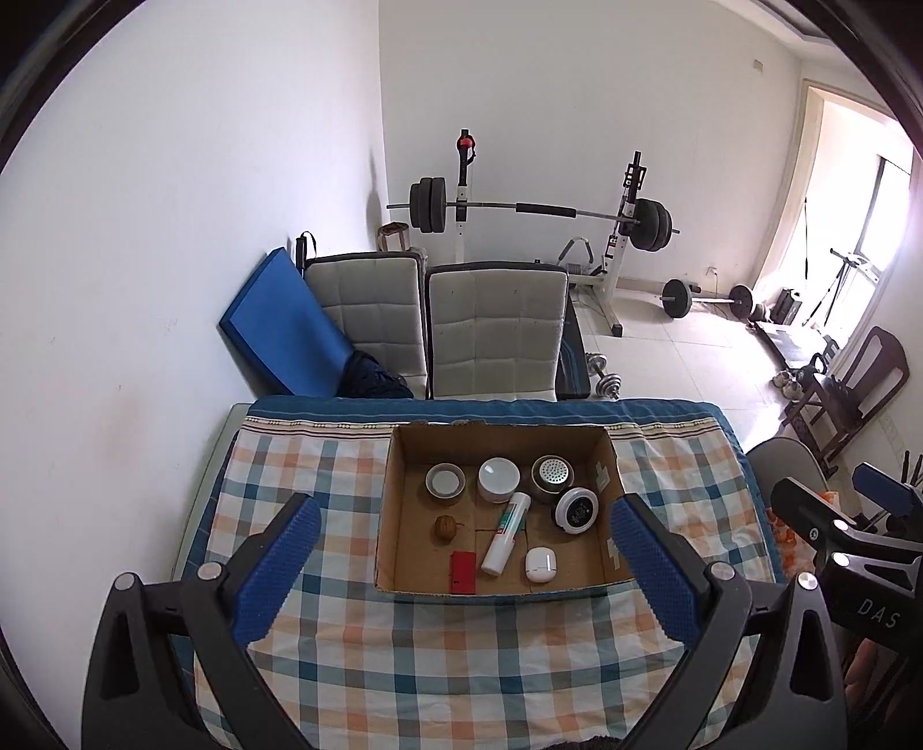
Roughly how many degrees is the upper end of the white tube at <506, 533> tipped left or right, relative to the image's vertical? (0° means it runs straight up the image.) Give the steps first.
Ends: upper <523, 492>; lower <488, 574>
Result: right by 23 degrees

